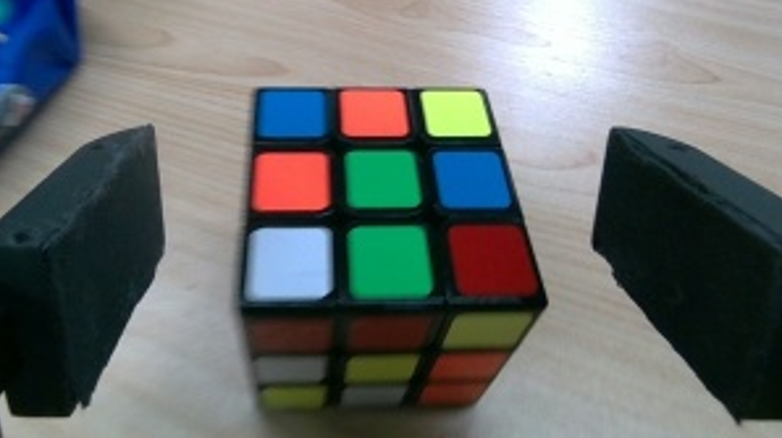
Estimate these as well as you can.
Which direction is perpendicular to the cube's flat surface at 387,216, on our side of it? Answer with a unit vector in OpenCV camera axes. x=0.12, y=-0.50, z=-0.86
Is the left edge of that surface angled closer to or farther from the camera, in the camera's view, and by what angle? Closer by 7°
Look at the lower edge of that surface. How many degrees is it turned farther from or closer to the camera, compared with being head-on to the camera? Closer by 31°
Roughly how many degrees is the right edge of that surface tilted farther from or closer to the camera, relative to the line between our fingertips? Farther by 1°
